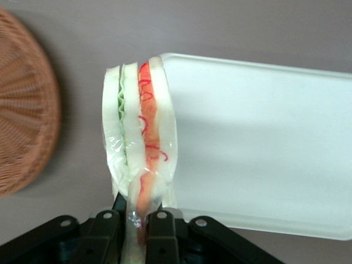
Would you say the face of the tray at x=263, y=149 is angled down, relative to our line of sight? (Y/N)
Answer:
Y
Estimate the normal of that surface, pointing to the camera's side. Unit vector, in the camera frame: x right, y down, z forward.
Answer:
[0.04, 0.23, -0.97]
